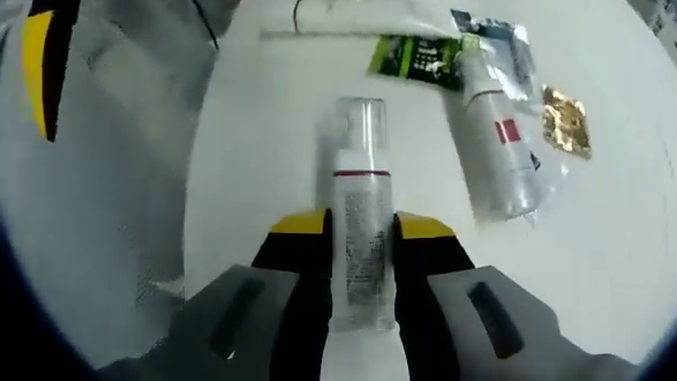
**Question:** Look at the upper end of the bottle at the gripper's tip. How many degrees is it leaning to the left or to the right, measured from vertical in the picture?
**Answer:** 0°

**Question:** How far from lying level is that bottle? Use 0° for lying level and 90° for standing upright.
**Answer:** 6°

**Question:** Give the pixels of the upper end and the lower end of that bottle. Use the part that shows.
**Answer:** (361, 98) and (363, 331)

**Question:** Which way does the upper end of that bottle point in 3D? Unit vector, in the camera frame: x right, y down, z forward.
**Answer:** x=0.02, y=-0.99, z=0.14

